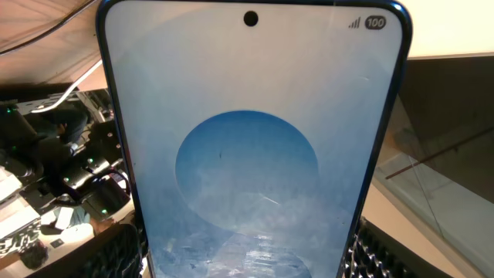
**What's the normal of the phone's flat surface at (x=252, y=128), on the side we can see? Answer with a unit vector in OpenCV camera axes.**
x=-0.05, y=0.41, z=-0.91

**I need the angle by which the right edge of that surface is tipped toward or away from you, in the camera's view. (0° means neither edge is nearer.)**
toward by 2 degrees

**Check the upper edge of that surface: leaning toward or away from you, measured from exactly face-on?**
toward

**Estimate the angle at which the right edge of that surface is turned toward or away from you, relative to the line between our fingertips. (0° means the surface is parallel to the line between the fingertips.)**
toward by 2 degrees

